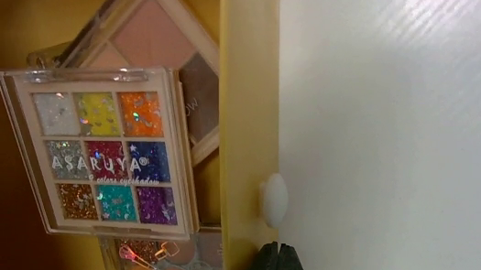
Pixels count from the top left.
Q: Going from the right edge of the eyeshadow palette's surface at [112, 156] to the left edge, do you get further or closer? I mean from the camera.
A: further
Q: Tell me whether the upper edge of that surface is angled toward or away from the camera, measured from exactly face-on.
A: toward the camera
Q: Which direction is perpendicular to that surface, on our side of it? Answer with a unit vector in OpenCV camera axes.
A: [-0.29, 0.12, -0.95]
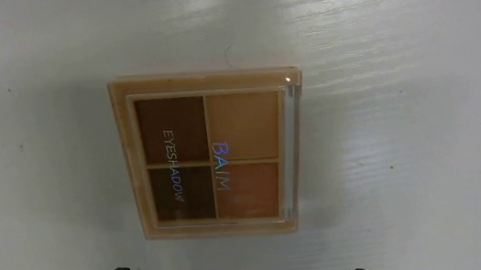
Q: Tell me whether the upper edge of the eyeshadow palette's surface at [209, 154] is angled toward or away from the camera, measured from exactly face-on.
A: toward the camera
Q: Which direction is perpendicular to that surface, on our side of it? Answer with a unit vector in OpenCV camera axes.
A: [0.01, 0.33, -0.94]
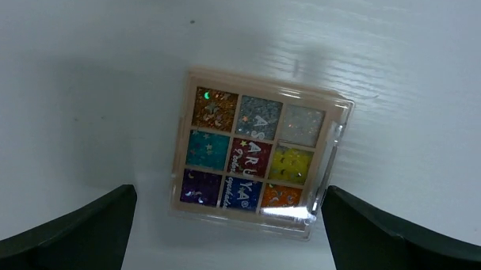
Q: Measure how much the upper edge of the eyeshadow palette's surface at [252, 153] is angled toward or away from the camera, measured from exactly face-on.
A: 21° toward the camera
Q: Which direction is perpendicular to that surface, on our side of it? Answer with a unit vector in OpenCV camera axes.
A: [0.04, 0.31, -0.95]
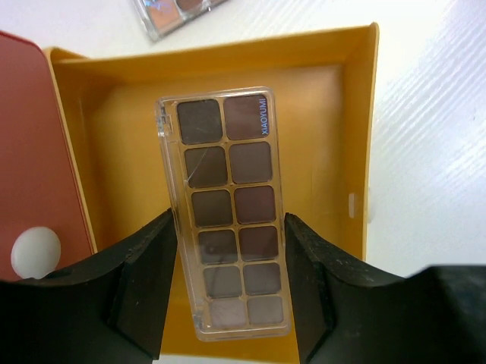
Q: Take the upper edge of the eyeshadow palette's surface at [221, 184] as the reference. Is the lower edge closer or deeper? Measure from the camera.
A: deeper
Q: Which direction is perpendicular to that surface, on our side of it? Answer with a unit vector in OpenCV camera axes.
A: [-0.02, 0.23, -0.97]
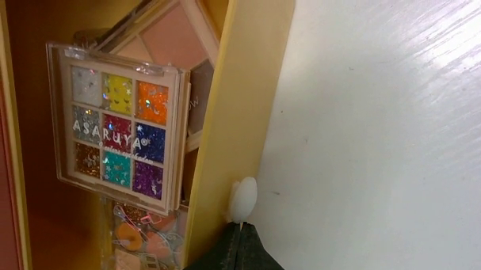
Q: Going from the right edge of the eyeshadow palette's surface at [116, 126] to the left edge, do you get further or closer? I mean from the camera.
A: further
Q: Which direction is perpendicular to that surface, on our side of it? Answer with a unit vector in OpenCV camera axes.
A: [-0.36, 0.09, -0.93]
